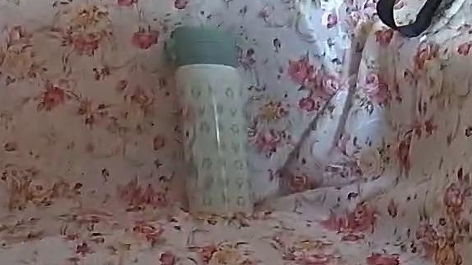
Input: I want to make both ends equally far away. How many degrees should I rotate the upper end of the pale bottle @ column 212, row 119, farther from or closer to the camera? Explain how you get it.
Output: Ends: upper column 197, row 25; lower column 221, row 214
Axis, lower to upper (right, down, forward): [-0.04, -1.00, 0.08]
Result: Turn it 6° closer to the camera
